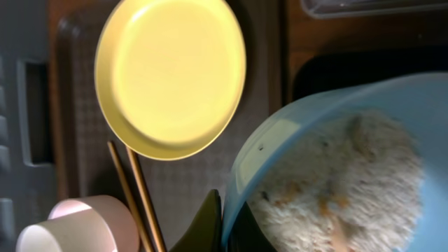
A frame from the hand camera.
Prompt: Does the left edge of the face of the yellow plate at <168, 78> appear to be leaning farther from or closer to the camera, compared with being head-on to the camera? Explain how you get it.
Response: Normal (right, down, forward): [-0.34, 0.09, -0.94]
Result: Farther from the camera

